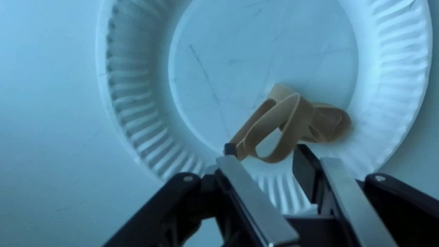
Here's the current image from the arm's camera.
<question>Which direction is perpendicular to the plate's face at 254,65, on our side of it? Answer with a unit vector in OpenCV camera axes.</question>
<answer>(0.02, 0.26, -0.96)</answer>
